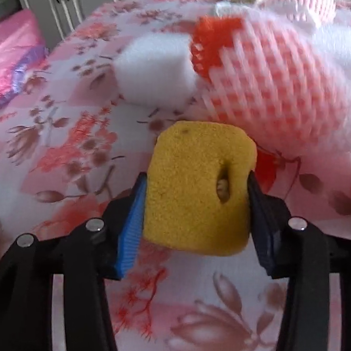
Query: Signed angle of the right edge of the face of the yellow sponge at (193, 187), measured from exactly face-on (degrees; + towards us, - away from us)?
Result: 4
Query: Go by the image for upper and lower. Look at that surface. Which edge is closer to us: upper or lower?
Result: lower
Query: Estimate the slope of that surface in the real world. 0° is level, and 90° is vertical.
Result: 9°
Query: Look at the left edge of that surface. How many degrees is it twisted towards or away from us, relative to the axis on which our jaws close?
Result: 4° away
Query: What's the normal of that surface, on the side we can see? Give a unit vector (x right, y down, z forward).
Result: x=-0.13, y=-0.40, z=-0.91
